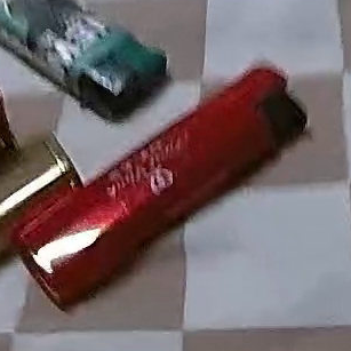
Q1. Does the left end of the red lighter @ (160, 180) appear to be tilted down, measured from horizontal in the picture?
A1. yes

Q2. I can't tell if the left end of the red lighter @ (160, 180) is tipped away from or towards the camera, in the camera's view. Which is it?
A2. towards the camera

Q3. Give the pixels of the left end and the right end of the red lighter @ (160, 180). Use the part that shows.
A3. (34, 279) and (290, 86)

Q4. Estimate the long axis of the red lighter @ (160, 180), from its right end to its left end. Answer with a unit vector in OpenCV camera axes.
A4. (-0.77, 0.57, -0.28)

